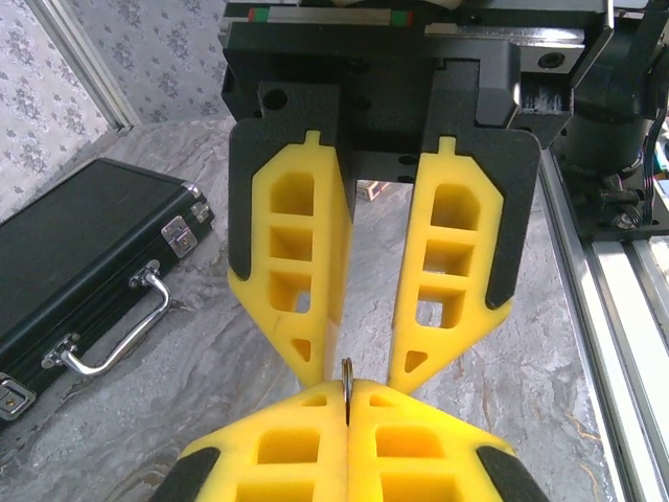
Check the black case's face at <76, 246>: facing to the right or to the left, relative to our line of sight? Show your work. Normal (right, down, forward): x=-0.21, y=-0.68, z=-0.70
Result: to the left
